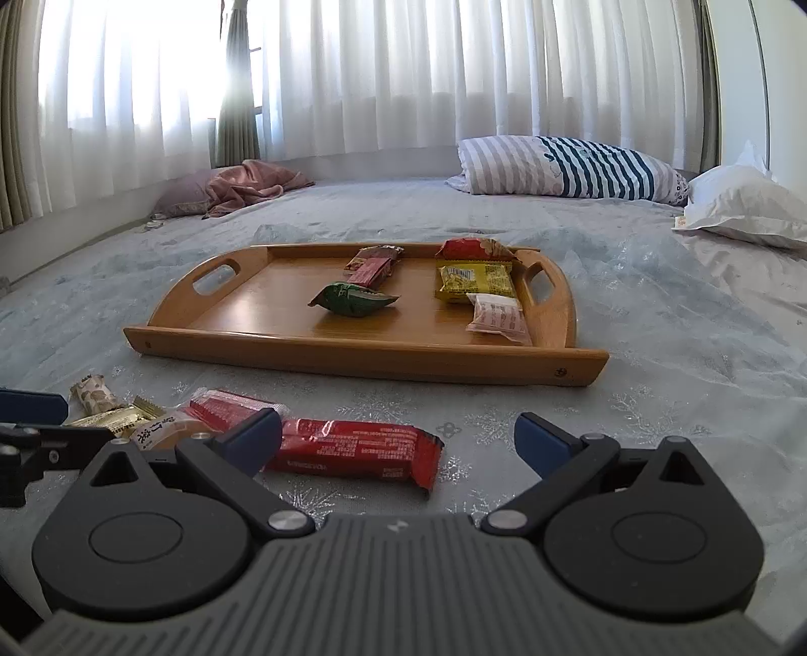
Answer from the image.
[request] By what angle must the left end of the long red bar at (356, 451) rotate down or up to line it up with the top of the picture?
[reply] turn it 6° down
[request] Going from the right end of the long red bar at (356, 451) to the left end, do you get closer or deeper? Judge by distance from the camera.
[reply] deeper
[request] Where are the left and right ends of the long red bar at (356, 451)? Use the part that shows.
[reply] (270, 440) and (442, 457)
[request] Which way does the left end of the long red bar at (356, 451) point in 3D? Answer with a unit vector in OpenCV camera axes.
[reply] x=-0.99, y=-0.03, z=0.13
